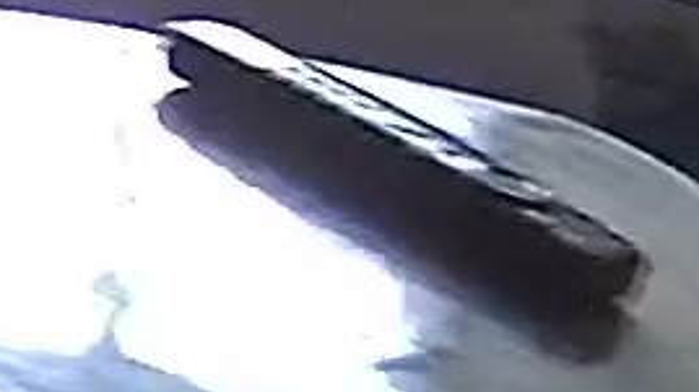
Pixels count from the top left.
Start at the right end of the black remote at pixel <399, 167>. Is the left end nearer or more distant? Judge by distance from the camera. more distant
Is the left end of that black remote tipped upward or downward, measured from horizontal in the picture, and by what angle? 29 degrees up
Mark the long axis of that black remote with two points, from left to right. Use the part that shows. <161, 42> and <629, 304>
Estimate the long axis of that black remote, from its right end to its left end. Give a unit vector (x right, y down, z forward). (-0.77, -0.39, 0.49)
